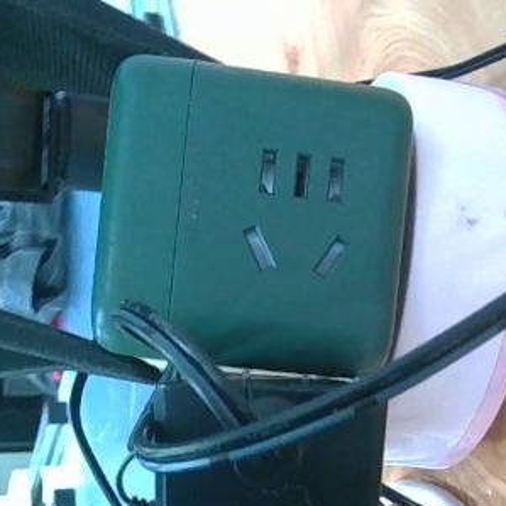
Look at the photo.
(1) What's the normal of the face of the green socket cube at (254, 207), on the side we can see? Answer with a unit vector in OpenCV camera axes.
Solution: x=0.07, y=-0.15, z=-0.99
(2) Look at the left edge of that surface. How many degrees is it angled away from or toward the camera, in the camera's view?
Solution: 4° toward
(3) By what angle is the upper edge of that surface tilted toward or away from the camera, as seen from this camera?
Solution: 12° away
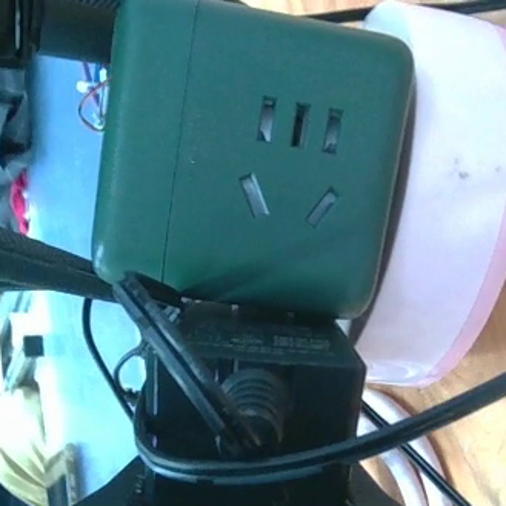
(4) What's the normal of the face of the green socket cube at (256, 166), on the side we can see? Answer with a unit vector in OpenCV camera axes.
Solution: x=0.08, y=0.02, z=-1.00
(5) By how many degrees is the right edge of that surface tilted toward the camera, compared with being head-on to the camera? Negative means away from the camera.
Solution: -5
